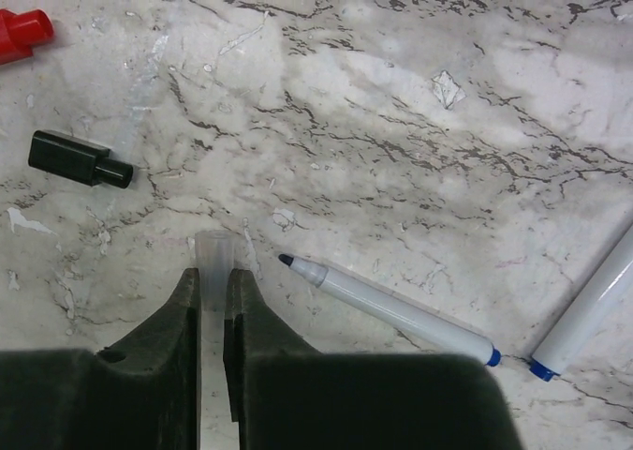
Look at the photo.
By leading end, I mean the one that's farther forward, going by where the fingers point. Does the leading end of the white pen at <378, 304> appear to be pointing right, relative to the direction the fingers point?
no
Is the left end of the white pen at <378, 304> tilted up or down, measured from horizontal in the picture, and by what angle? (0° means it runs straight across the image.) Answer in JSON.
{"direction": "up", "degrees": 25}
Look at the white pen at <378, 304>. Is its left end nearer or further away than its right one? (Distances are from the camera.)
nearer
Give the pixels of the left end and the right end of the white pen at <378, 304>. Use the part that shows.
<278, 257> and <499, 360>
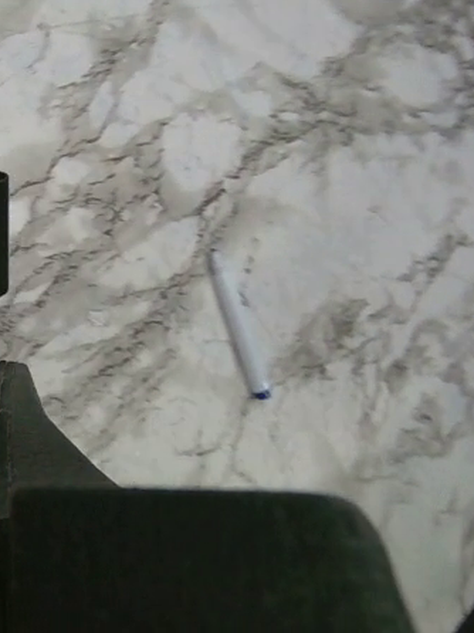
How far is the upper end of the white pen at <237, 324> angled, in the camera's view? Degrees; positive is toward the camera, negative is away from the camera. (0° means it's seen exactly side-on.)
7
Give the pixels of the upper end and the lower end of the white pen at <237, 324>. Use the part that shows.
<210, 250> and <265, 399>
